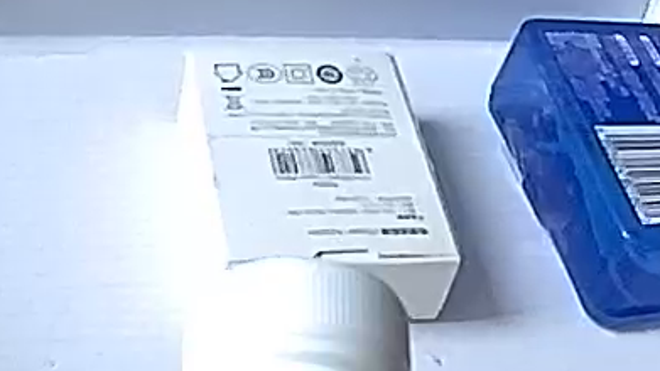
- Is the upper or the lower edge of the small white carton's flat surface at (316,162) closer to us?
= the lower edge
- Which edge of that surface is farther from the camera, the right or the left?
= the right edge
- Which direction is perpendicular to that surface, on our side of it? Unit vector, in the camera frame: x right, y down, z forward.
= x=0.19, y=-0.68, z=-0.71
